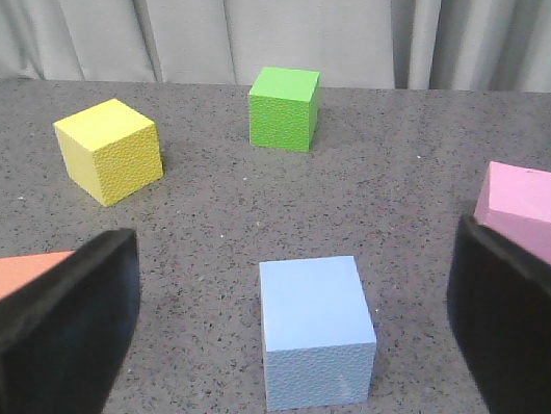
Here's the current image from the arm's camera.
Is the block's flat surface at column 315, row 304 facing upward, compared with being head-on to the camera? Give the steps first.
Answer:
Normal (right, down, forward): [0.00, -0.74, -0.67]
Result: Yes
